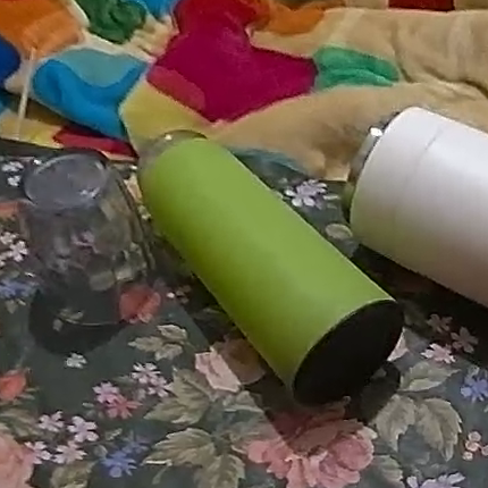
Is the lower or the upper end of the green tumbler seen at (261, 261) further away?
The upper end.
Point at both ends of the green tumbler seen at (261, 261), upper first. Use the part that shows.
(157, 138) and (367, 381)
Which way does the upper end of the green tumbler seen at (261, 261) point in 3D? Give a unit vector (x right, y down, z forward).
x=-0.51, y=-0.61, z=0.60
